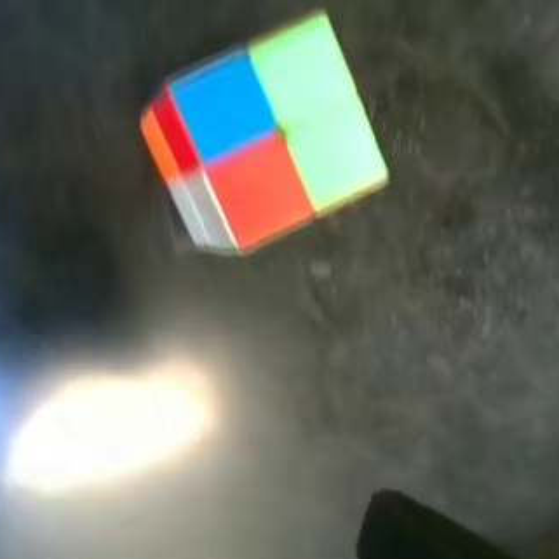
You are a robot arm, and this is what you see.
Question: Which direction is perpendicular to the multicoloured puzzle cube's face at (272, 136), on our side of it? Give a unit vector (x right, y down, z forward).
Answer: [0.36, 0.06, -0.93]

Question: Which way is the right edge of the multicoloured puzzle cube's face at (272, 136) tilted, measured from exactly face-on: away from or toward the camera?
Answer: away

